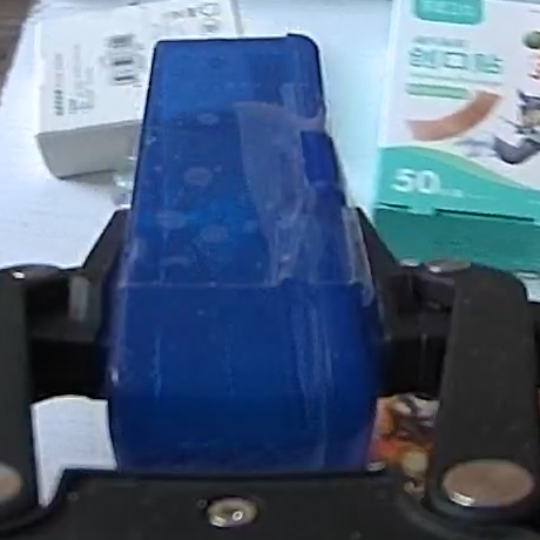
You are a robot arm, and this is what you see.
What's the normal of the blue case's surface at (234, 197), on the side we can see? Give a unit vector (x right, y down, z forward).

(-0.01, -0.72, -0.70)

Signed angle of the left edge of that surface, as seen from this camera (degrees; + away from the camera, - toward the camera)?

3

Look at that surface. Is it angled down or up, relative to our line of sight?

Up.

